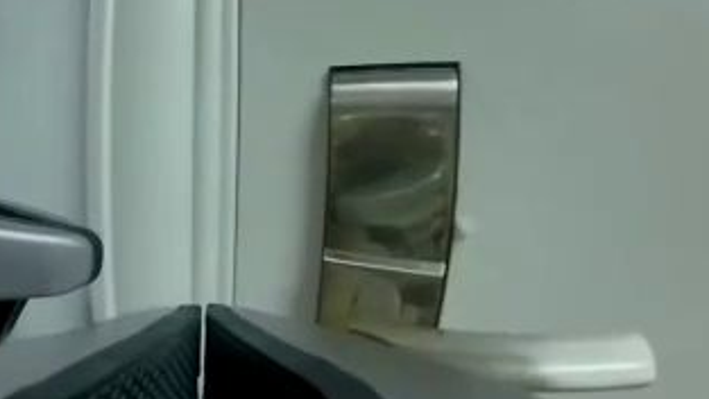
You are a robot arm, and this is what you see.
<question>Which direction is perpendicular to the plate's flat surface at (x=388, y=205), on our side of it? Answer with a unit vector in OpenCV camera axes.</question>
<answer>[-0.16, 0.14, -0.98]</answer>
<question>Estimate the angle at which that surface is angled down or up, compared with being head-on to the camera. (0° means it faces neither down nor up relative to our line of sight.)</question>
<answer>9 deg down.</answer>
